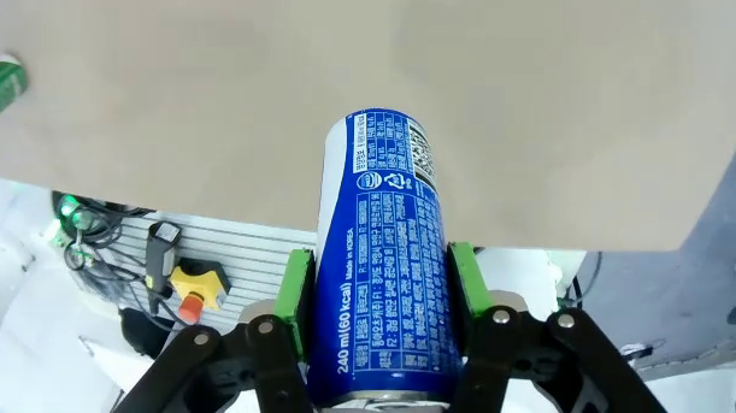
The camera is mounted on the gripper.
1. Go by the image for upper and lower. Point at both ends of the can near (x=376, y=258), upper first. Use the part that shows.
(x=373, y=108) and (x=377, y=407)
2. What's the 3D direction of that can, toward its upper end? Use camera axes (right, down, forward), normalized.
x=0.00, y=-0.69, z=0.73
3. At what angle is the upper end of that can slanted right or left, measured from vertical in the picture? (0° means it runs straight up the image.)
1° left.
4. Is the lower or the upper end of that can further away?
Upper.
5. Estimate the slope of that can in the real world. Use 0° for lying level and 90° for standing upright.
83°.
